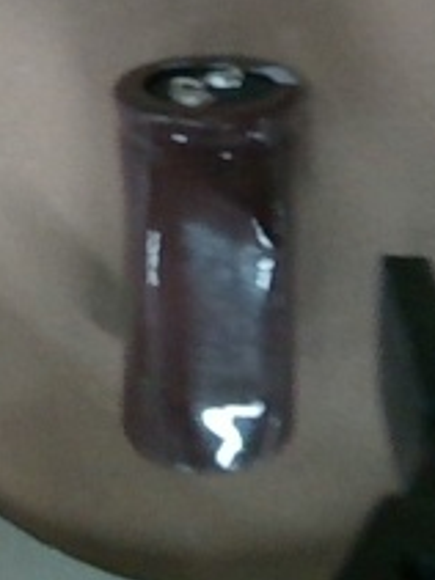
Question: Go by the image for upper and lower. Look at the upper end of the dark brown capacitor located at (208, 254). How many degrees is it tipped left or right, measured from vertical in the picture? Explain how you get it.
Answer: Ends: upper (204, 57); lower (214, 471)
Result: Left by 1°.

